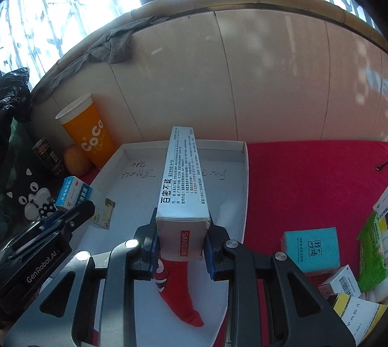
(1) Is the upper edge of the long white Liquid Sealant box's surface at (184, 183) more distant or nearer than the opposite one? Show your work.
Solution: Normal (right, down, forward): x=0.07, y=-0.84, z=-0.54
Result: more distant
